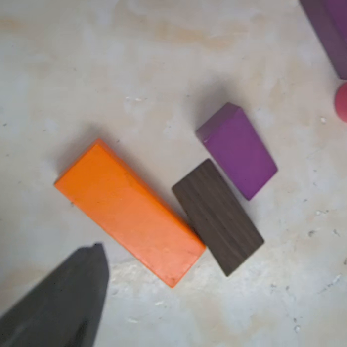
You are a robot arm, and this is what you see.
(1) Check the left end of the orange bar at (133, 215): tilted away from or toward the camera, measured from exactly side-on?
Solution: toward
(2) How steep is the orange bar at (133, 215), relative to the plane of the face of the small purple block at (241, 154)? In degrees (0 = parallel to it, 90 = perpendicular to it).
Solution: 20 degrees
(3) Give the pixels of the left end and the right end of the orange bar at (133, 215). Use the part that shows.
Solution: (75, 160) and (191, 270)
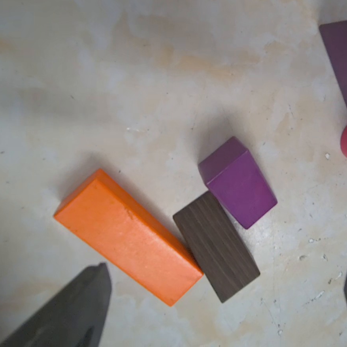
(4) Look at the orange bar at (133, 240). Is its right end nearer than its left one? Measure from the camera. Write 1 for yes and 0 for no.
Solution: 0
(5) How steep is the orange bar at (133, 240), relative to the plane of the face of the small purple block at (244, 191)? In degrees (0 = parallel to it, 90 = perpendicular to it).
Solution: 21 degrees
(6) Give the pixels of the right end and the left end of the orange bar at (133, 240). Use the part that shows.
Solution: (192, 293) and (74, 188)
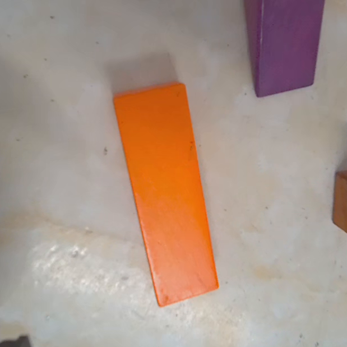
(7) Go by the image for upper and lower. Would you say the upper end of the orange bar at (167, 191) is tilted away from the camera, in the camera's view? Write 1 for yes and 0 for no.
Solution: 0
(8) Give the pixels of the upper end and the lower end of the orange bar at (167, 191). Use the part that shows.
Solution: (150, 87) and (185, 301)
